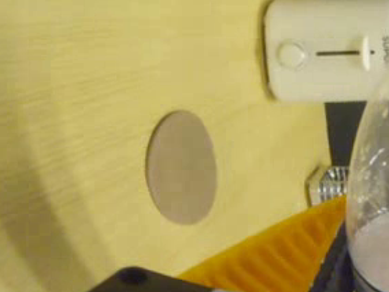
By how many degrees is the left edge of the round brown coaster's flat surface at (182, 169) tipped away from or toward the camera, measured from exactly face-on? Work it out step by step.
Normal (right, down, forward): [0.82, 0.01, -0.57]
Result: toward by 53°
